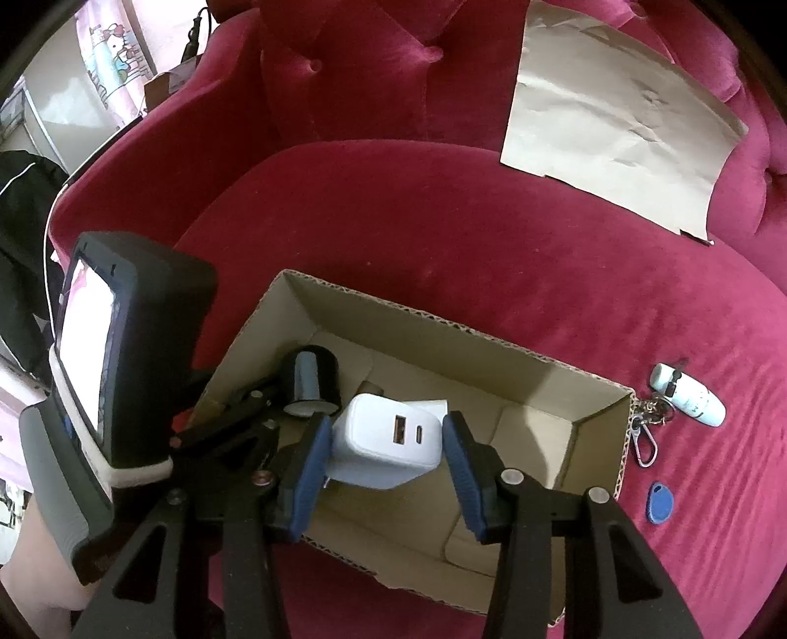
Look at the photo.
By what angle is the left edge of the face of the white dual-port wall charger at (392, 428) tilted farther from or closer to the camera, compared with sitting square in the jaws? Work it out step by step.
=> Normal (right, down, forward): [0.25, -0.58, -0.78]
Line between the fingertips: [1.00, 0.00, 0.02]
Result: 14° closer to the camera
